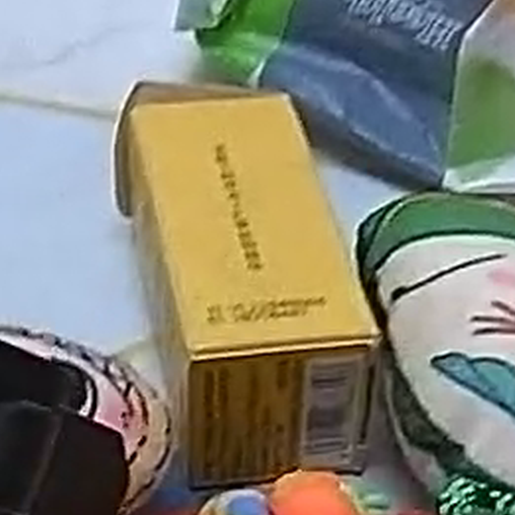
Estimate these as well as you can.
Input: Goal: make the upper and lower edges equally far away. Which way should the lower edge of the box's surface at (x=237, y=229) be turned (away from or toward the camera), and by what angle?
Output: turn it away from the camera by 51°
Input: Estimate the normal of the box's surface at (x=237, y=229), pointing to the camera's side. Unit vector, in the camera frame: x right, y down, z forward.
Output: (0.01, -0.77, -0.64)
